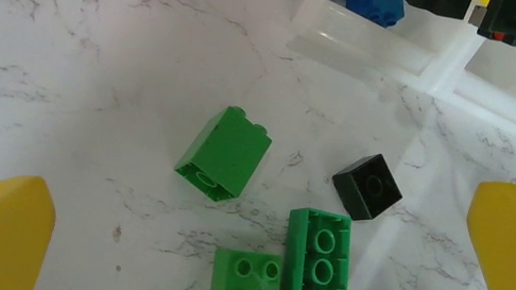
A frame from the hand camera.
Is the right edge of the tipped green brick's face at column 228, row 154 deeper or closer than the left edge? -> Deeper.
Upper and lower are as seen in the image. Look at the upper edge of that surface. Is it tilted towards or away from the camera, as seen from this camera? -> Away from the camera.
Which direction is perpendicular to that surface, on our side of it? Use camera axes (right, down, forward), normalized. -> (0.45, -0.18, -0.88)
